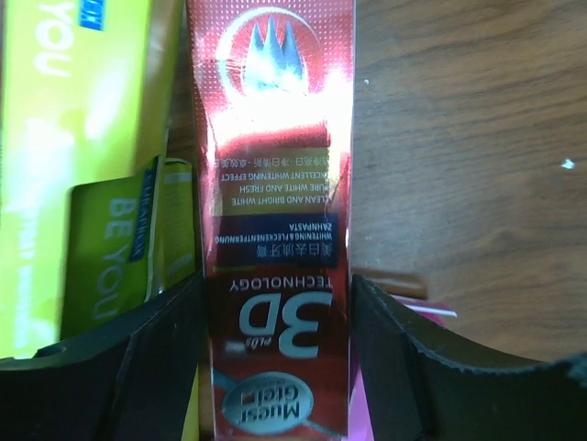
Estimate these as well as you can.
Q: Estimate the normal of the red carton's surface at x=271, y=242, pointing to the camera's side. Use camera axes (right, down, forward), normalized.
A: (0.03, 0.12, -0.99)
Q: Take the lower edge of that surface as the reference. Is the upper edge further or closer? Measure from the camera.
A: closer
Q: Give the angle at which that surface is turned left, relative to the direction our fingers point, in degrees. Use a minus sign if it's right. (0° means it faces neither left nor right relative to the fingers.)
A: -2
